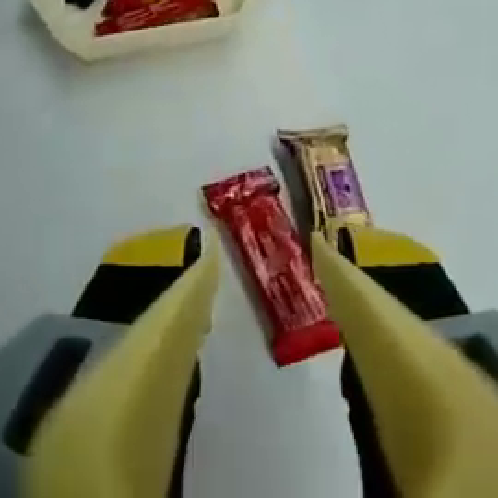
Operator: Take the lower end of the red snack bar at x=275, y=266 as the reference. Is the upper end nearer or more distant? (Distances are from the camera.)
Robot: More distant
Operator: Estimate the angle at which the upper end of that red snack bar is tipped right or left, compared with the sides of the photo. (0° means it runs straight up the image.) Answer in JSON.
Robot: {"direction": "left", "degrees": 24}
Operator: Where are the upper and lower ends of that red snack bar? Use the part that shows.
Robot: x=237, y=174 and x=317, y=355
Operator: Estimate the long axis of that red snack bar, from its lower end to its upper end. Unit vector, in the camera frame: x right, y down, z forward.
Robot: [-0.34, -0.90, 0.28]
